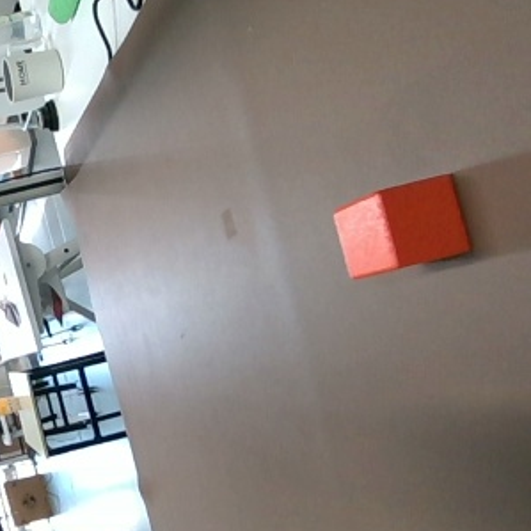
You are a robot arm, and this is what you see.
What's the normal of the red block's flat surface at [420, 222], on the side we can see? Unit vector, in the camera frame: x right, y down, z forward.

[0.38, -0.14, -0.91]

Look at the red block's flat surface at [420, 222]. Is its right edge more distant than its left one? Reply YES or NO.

YES

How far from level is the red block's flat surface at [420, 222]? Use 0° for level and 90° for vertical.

87°

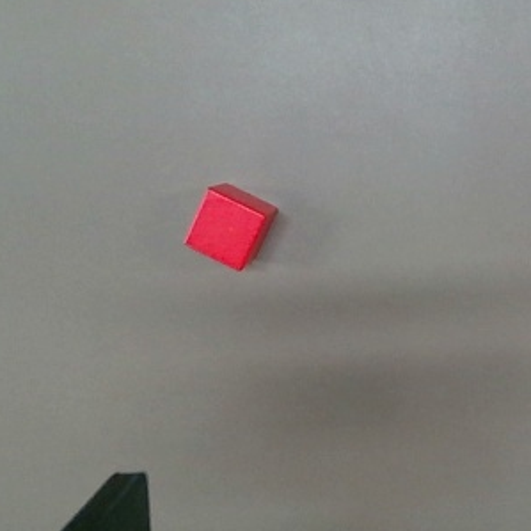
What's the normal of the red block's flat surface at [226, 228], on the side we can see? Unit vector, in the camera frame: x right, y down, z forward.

[-0.21, 0.18, -0.96]

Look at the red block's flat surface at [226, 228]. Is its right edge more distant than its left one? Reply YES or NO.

NO

